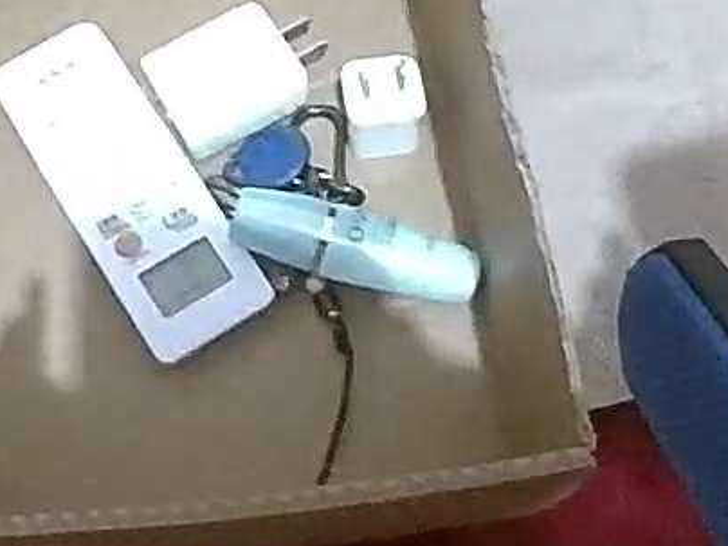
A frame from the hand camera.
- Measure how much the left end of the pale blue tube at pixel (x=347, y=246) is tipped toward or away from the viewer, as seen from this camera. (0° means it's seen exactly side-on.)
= 4° toward the viewer
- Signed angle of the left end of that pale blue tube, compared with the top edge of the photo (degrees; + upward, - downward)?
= 16
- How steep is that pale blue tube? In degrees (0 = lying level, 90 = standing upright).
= 10°
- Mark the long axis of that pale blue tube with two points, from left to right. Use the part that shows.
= (x=216, y=207) and (x=480, y=283)
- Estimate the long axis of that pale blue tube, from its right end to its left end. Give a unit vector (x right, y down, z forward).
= (-0.96, -0.28, -0.09)
